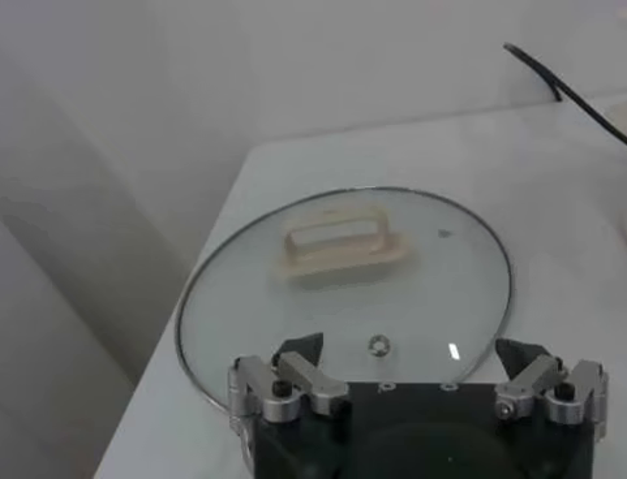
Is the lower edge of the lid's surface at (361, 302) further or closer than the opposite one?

Closer

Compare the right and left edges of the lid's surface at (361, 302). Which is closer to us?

The right edge

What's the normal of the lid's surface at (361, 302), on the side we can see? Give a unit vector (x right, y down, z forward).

(-0.20, -0.78, -0.59)

